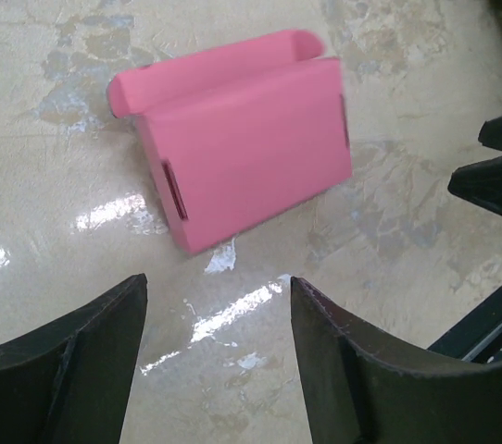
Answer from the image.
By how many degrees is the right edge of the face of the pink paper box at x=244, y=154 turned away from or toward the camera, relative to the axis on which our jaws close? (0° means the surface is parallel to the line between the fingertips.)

away from the camera by 25 degrees

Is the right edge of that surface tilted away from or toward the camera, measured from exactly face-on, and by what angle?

away from the camera by 27 degrees

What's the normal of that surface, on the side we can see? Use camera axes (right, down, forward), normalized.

[0.47, 0.23, -0.85]

